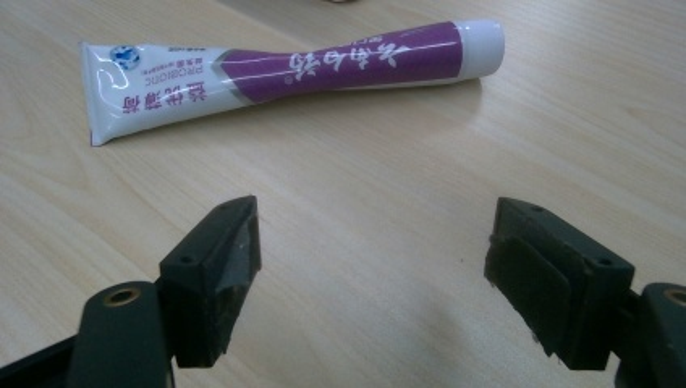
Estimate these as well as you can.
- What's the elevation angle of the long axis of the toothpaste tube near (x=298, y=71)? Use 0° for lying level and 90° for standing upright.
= 3°
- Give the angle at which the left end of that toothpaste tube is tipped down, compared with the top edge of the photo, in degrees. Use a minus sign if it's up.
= 7
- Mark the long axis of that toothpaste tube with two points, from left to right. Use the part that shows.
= (x=75, y=99) and (x=504, y=47)
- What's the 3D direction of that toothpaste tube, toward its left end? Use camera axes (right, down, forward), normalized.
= [-0.99, 0.14, -0.06]
